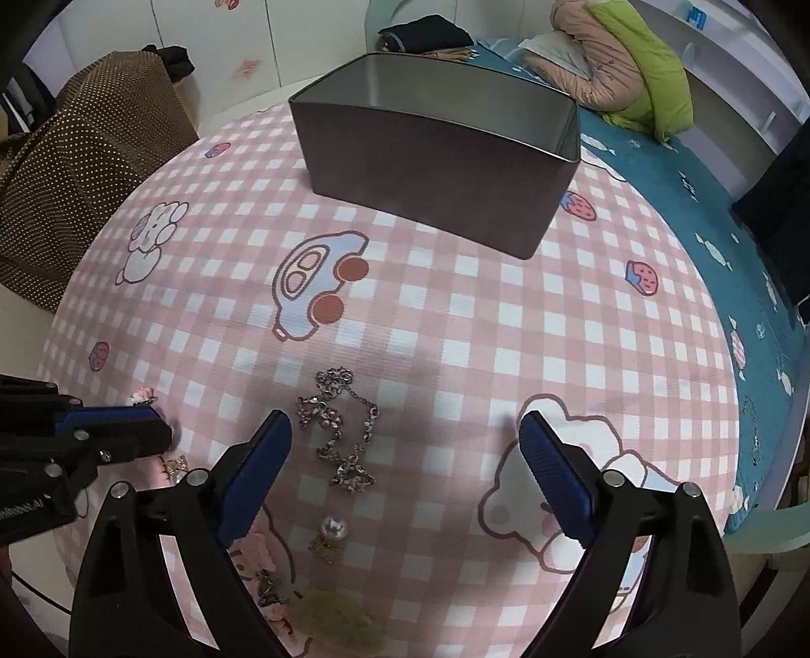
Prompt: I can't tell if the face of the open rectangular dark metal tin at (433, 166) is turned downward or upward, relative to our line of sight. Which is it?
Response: downward

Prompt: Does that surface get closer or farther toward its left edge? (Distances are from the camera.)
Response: farther

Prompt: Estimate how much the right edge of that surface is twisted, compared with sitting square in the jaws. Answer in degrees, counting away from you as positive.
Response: -23

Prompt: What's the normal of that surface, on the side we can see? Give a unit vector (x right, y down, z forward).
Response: (-0.40, 0.84, -0.36)

